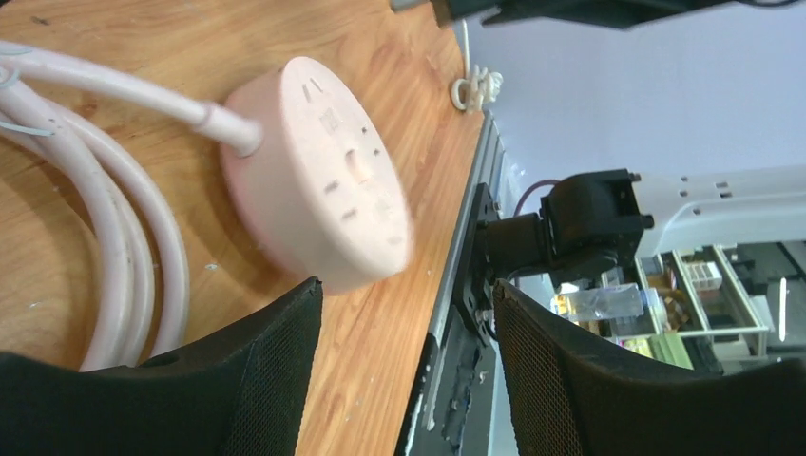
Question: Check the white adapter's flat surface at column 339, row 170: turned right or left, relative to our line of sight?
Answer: right

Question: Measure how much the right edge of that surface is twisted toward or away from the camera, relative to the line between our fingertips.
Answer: 61 deg away

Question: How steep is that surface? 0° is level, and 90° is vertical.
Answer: 6 deg

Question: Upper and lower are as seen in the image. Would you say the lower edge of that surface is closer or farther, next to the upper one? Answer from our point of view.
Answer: closer

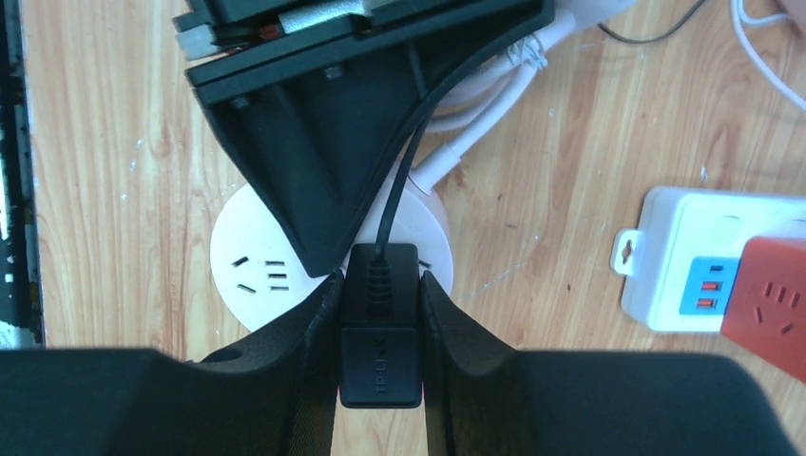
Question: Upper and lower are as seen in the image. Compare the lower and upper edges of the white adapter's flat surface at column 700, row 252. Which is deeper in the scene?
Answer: lower

